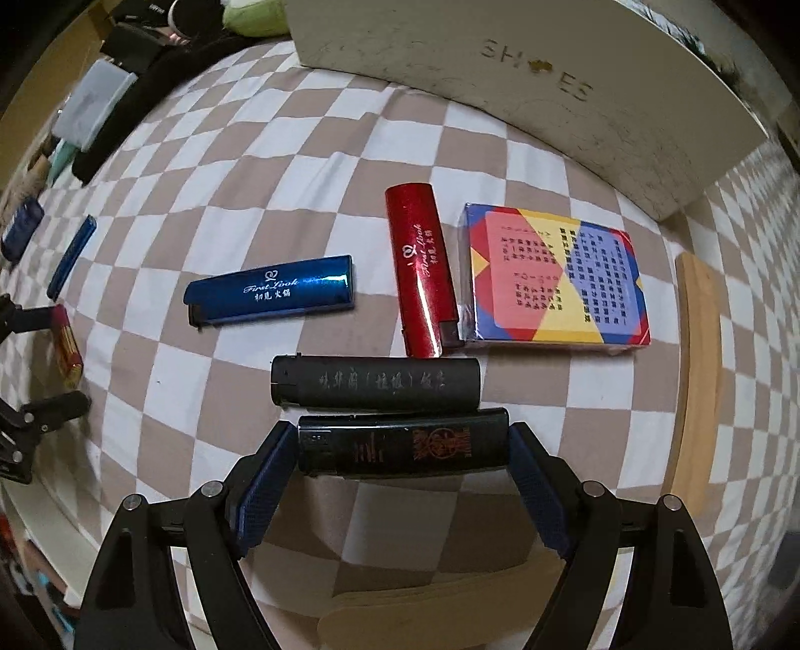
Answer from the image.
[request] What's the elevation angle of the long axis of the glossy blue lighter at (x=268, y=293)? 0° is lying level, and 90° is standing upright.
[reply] 1°.
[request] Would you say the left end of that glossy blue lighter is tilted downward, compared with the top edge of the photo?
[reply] Yes.
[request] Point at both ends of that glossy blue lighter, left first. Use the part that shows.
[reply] (x=184, y=308) and (x=354, y=281)
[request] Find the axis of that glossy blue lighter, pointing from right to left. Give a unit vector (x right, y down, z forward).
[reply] (-1.00, 0.09, 0.00)
